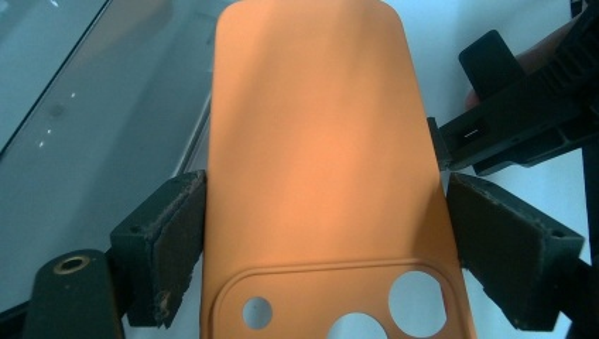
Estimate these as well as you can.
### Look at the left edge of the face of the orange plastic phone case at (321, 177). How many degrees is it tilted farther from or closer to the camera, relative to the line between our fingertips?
Closer to the camera by 2 deg

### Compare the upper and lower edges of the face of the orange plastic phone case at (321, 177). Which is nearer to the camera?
The lower edge

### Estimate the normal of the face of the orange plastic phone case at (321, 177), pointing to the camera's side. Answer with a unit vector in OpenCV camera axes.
(0.03, -0.37, -0.93)

